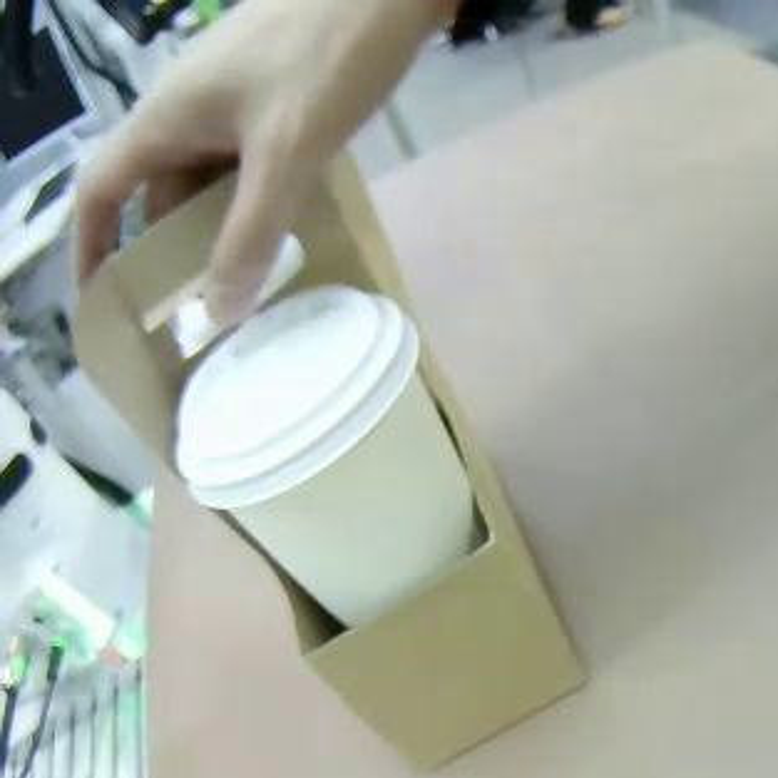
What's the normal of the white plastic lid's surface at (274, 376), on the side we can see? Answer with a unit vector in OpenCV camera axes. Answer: x=-0.42, y=-0.68, z=-0.60
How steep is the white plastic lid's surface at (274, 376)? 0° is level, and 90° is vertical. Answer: 7 degrees.
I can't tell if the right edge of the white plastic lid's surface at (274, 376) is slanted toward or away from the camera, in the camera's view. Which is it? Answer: Toward the camera.
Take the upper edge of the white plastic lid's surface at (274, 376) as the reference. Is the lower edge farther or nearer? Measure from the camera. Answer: Nearer.
